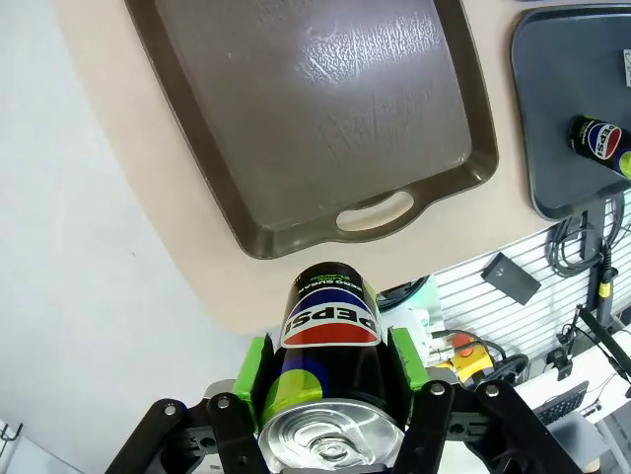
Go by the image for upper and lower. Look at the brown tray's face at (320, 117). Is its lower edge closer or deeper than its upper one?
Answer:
Deeper
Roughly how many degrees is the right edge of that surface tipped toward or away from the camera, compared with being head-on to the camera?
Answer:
5° away from the camera
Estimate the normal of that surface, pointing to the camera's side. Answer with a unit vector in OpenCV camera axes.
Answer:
x=0.07, y=0.47, z=-0.88
